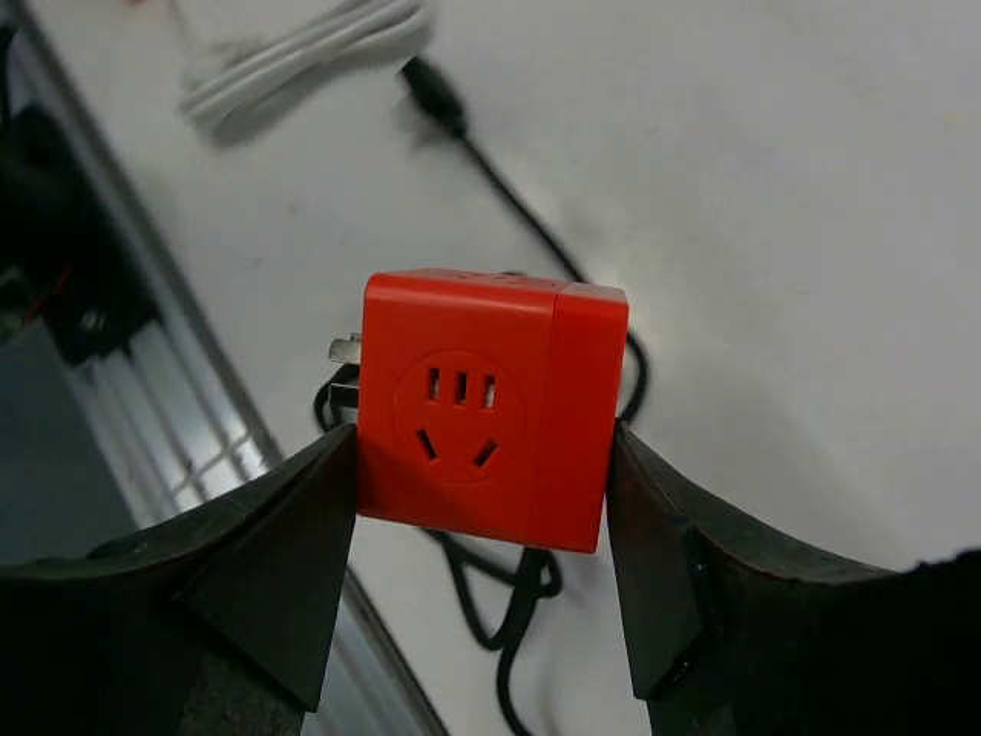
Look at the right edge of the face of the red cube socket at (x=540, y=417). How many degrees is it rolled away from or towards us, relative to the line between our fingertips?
towards by 8 deg
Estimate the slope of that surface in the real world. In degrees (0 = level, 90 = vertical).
19 deg
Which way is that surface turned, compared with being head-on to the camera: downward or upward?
down
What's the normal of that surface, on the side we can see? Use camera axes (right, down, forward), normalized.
[-0.18, 0.16, -0.97]
